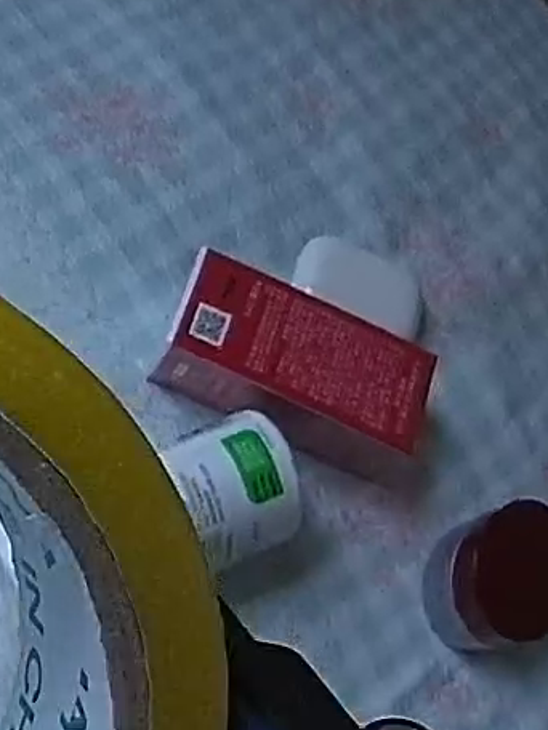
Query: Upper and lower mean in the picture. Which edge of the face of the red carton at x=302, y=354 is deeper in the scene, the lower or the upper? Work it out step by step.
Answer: Normal (right, down, forward): (0.34, -0.31, -0.89)
Result: the upper edge
